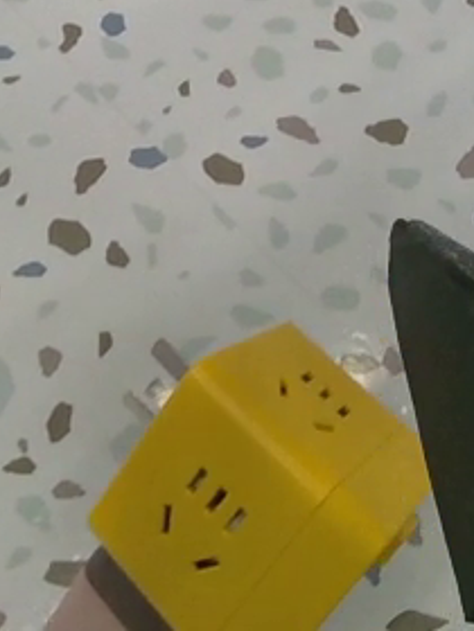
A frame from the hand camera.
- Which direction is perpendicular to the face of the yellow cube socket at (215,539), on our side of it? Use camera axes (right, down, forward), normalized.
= (-0.45, 0.16, -0.88)
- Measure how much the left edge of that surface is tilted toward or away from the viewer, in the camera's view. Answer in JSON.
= {"direction": "away", "degrees": 31}
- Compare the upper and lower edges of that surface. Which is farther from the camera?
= the lower edge
